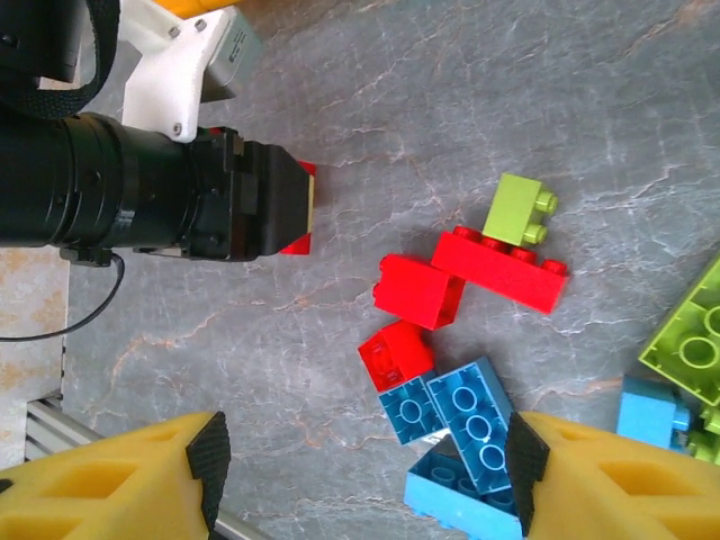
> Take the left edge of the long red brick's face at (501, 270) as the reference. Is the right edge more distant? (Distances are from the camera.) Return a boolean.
false
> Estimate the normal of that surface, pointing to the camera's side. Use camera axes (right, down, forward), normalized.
[-0.53, 0.01, -0.85]
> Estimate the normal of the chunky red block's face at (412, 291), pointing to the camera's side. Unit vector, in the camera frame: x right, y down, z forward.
[-0.54, 0.02, -0.84]
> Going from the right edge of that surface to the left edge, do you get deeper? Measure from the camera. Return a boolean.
true
